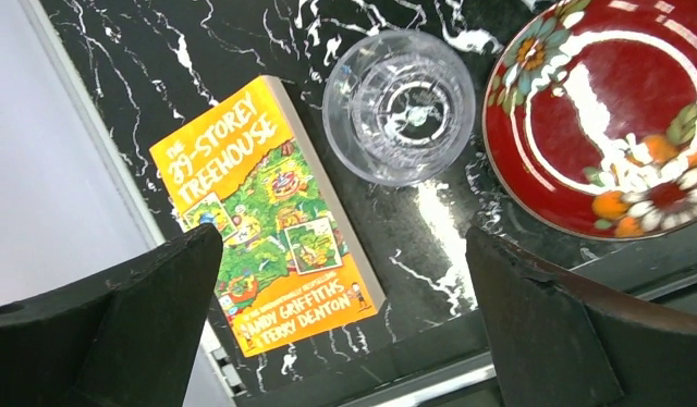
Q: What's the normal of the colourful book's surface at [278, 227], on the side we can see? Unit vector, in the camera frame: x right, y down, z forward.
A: x=-0.31, y=0.19, z=-0.93
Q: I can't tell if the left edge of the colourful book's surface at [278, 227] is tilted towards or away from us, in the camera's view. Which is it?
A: Away.
